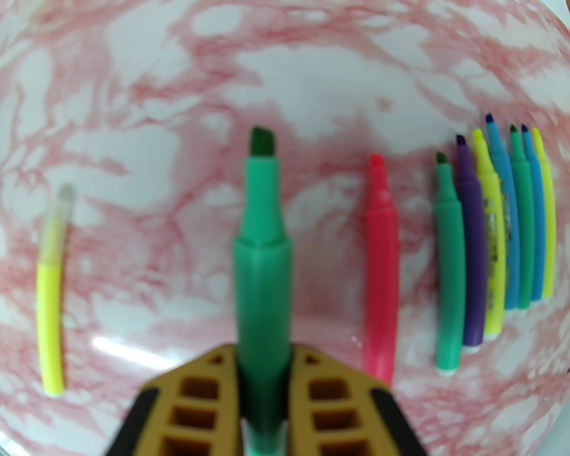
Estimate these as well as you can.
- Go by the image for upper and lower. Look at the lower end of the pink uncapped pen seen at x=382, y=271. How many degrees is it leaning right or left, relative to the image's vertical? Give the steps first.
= Ends: lower x=375, y=386; upper x=375, y=153
Result: 0 degrees.
